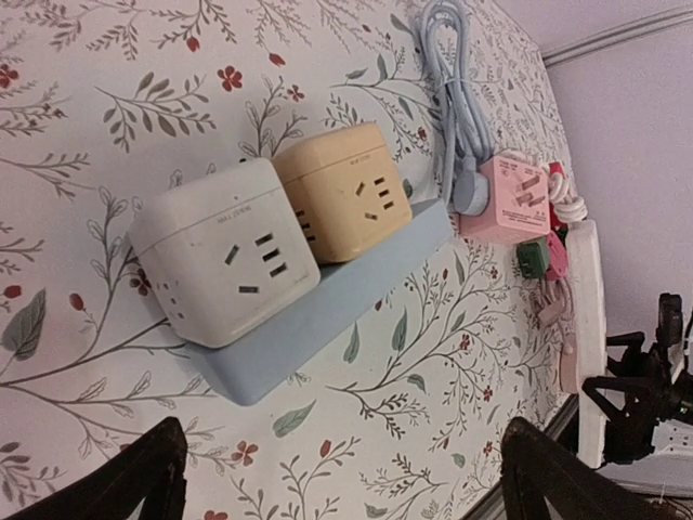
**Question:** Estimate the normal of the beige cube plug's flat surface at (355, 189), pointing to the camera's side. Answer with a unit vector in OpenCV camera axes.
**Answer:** (0.62, -0.04, -0.78)

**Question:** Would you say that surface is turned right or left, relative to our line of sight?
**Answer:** Right.

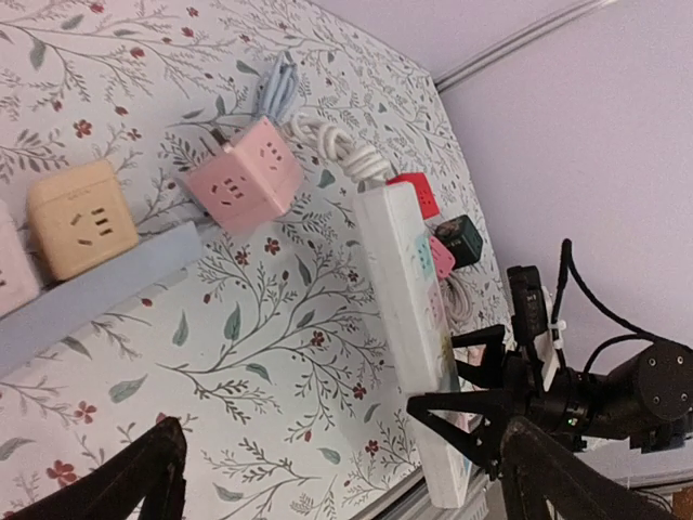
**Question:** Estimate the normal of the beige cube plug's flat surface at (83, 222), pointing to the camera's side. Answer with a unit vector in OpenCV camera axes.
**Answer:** (0.78, -0.16, -0.61)

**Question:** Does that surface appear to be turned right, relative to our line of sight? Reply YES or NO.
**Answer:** YES

